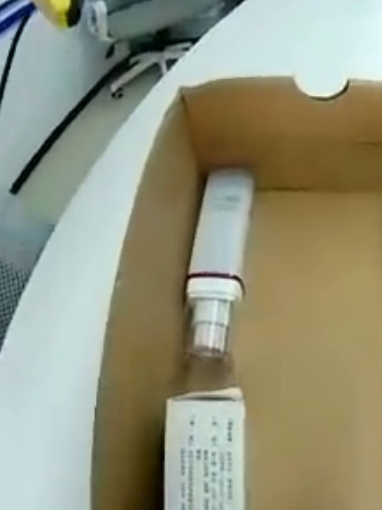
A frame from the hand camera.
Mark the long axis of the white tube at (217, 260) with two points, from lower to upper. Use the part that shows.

(205, 352) and (232, 169)

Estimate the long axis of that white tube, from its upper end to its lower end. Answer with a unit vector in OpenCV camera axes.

[-0.15, 0.87, -0.47]

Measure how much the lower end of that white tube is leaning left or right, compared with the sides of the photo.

left by 8 degrees

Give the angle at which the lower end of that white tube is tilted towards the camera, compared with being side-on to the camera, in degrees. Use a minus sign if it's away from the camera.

30

